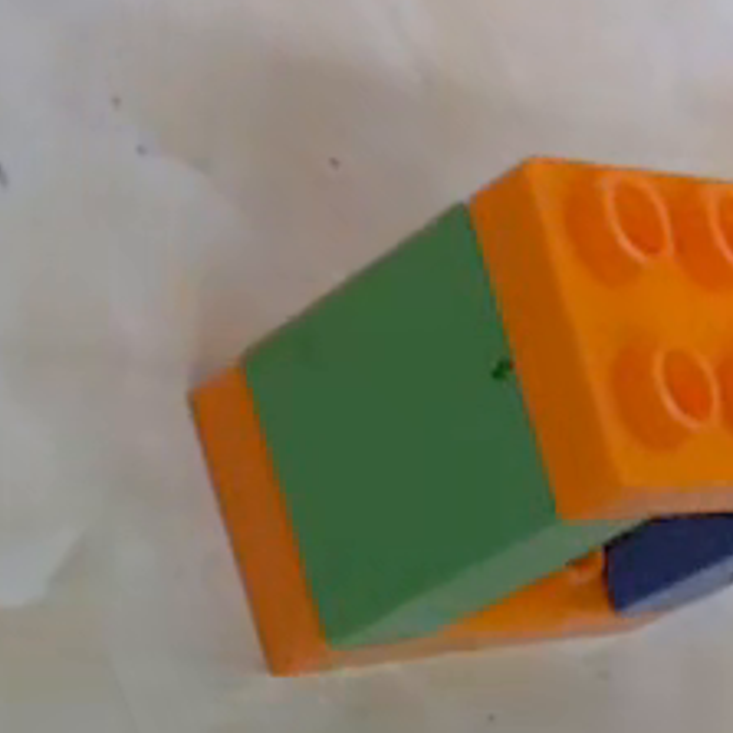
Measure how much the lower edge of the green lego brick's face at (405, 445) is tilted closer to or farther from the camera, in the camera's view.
4° farther.
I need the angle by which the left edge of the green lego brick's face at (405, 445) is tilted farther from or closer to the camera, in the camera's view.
48° farther.
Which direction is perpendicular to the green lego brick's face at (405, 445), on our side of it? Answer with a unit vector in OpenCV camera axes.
x=-0.75, y=0.03, z=-0.66
